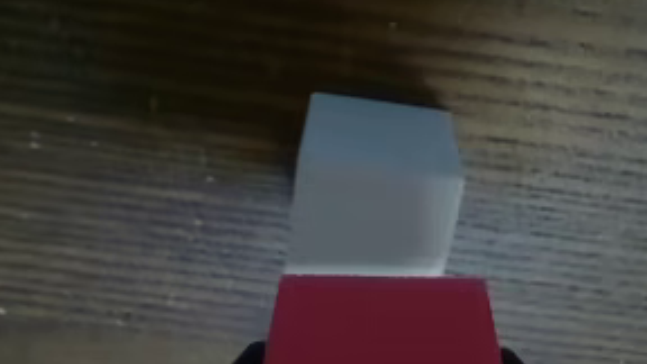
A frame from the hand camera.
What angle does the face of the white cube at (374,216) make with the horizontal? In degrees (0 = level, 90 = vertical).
4 degrees.

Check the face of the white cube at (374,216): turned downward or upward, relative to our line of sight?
Down.

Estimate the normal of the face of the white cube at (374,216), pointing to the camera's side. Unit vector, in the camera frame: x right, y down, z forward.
x=-0.11, y=0.43, z=-0.90

